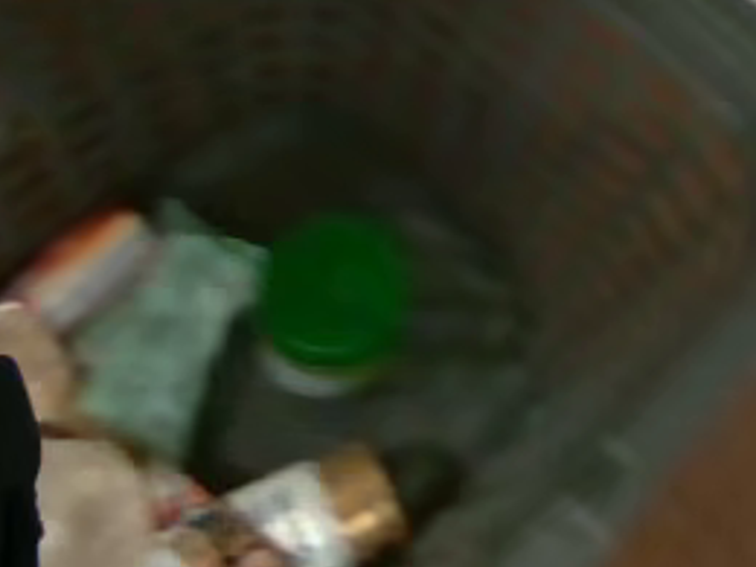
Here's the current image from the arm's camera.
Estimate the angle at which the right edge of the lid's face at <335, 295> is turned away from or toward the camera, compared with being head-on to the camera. 1 degree away from the camera
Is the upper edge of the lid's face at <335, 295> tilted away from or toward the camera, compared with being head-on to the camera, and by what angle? 14 degrees away from the camera
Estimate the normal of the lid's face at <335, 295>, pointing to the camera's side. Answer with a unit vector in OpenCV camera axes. x=0.05, y=-0.25, z=-0.97
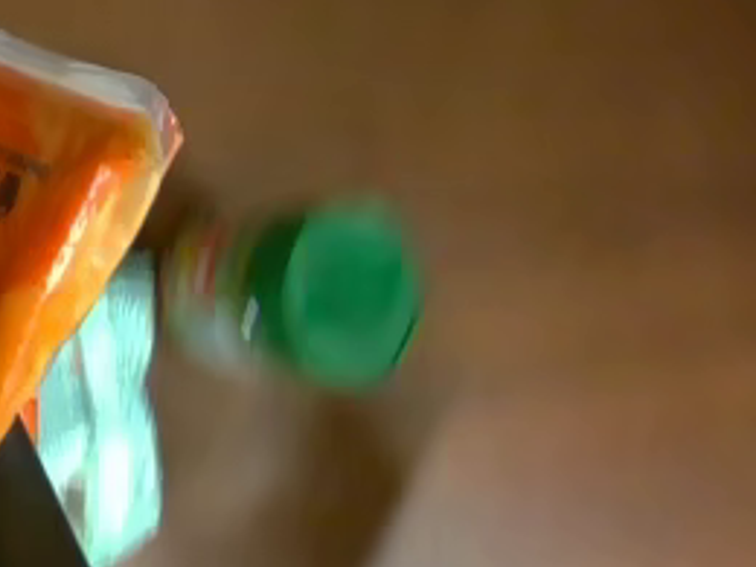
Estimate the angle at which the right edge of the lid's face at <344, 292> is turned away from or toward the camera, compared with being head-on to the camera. 44 degrees away from the camera
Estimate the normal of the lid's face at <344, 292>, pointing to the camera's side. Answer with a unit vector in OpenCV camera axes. x=0.71, y=-0.02, z=-0.70
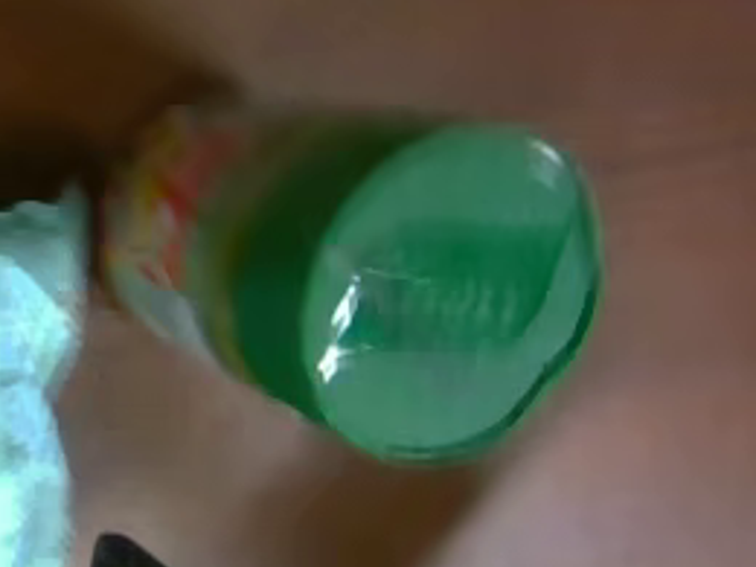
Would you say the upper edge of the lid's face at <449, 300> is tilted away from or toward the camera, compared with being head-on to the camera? toward the camera
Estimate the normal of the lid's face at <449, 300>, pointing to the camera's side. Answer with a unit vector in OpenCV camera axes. x=0.63, y=0.25, z=-0.73
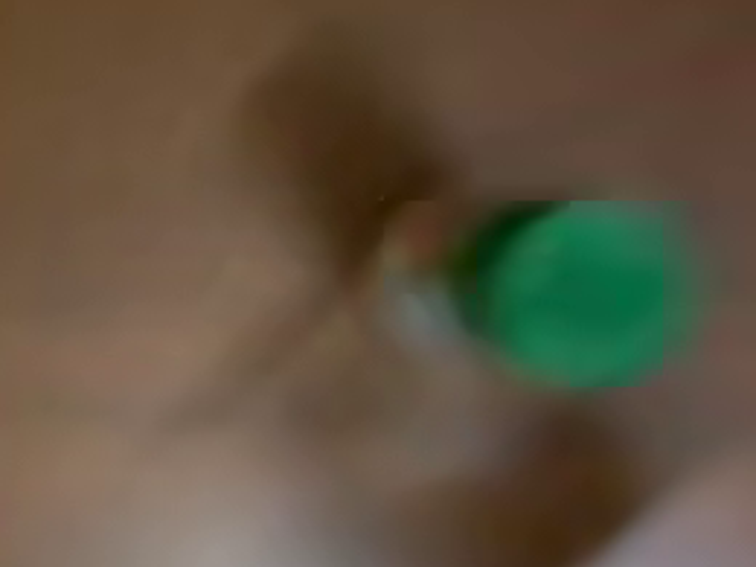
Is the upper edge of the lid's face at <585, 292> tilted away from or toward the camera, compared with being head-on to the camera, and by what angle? 10 degrees toward the camera
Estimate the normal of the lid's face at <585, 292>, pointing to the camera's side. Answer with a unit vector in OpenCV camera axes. x=0.51, y=0.14, z=-0.85
